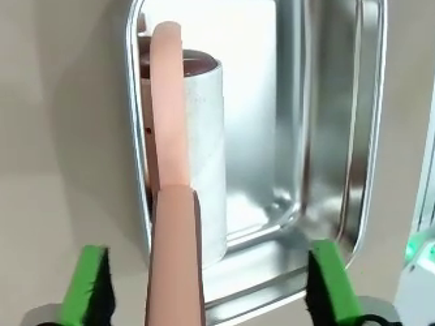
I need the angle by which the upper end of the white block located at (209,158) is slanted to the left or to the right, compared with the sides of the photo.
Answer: To the left by 5°.
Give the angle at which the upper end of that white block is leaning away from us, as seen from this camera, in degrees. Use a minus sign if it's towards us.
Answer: -28
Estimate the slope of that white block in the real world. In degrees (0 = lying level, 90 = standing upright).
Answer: 0°.
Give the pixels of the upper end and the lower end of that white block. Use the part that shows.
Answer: (199,49) and (218,267)
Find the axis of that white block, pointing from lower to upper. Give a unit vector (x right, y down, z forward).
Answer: [-0.07, -0.89, -0.46]
